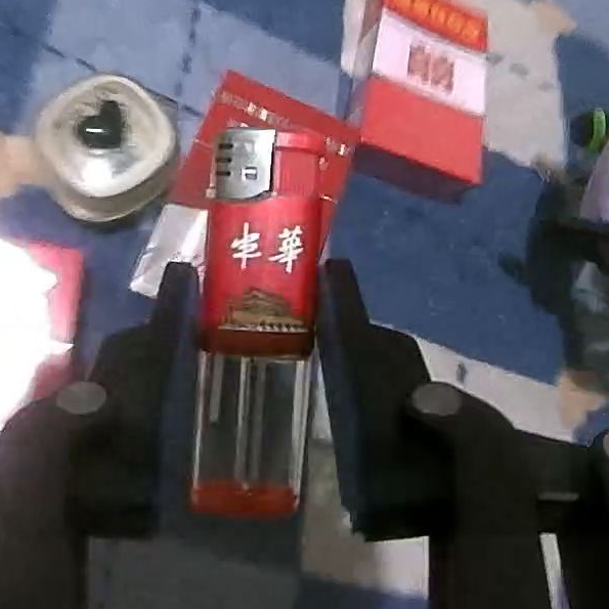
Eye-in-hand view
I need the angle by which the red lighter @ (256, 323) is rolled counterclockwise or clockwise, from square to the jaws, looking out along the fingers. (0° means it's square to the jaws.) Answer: CW by 6 degrees.
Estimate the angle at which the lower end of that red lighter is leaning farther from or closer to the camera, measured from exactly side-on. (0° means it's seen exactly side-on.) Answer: Closer by 4 degrees.
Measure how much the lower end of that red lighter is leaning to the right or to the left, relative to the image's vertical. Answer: Left by 5 degrees.
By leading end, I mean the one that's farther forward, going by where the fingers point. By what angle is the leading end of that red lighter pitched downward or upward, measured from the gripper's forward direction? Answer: Up by 53 degrees.
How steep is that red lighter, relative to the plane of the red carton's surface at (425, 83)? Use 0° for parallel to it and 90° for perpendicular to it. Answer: 5 degrees.
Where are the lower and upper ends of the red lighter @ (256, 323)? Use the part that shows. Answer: (239, 516) and (273, 128)
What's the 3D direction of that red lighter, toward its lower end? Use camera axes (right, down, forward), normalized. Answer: [-0.07, 0.99, -0.10]
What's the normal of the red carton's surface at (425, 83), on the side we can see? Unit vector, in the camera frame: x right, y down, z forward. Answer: [0.35, -0.15, -0.93]
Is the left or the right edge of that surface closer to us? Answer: Left.
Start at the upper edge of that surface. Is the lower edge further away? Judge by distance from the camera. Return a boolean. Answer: False
